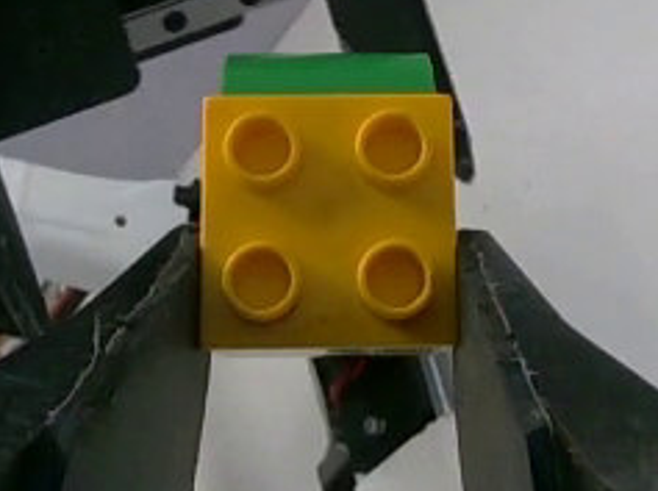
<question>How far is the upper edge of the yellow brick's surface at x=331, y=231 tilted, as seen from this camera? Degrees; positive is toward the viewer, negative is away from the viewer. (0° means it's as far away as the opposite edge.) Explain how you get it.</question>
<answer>Normal (right, down, forward): x=-0.03, y=-0.06, z=-1.00
Result: -4</answer>
